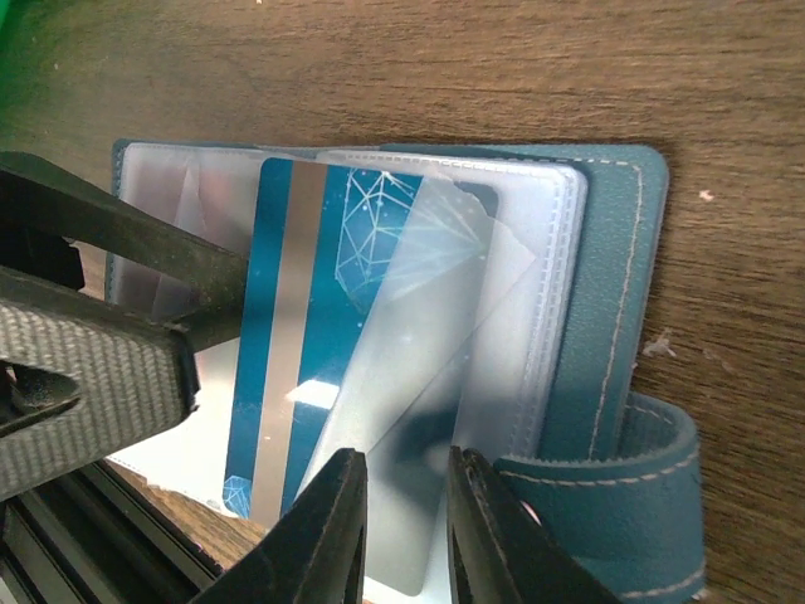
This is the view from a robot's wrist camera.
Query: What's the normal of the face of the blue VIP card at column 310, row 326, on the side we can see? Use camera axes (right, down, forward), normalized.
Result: [-0.45, 0.05, -0.89]
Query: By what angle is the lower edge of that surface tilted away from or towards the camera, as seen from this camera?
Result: Away by 7 degrees.
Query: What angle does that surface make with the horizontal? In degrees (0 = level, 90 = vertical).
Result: 7 degrees.
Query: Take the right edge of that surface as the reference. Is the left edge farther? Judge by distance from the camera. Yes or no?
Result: Yes.
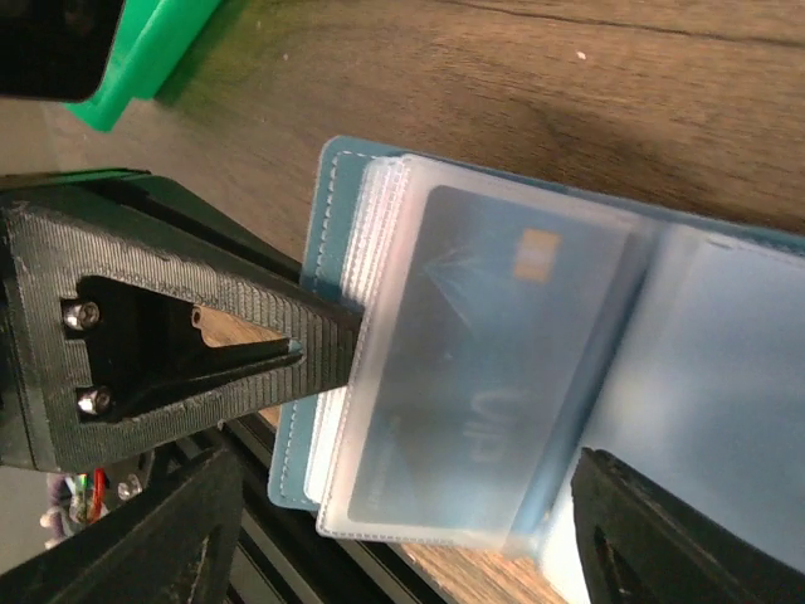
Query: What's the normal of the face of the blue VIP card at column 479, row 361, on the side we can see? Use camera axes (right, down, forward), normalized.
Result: [0.17, 0.31, -0.94]
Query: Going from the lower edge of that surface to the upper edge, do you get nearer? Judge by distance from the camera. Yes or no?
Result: Yes.
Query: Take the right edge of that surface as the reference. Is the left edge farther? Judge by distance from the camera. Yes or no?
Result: No.
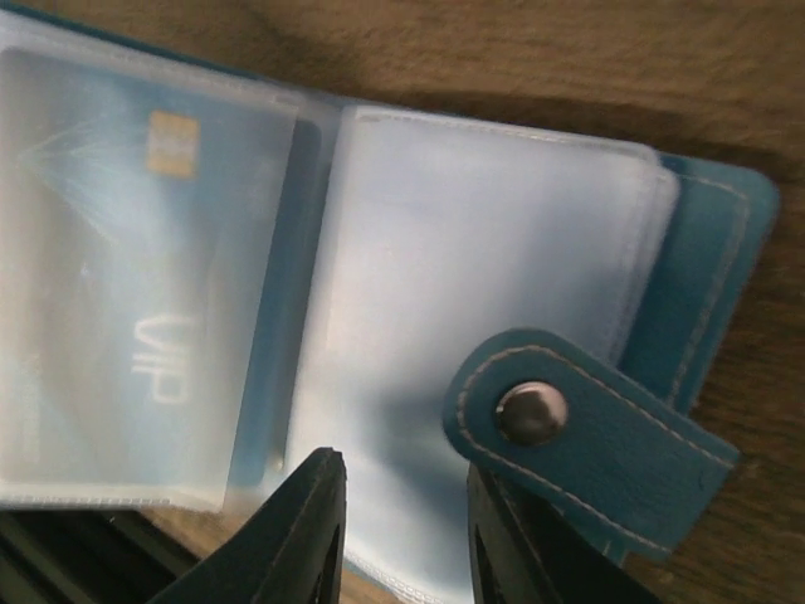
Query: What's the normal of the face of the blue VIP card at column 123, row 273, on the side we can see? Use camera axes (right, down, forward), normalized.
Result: [0.36, 0.25, -0.90]
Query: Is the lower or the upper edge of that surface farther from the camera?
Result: Lower.
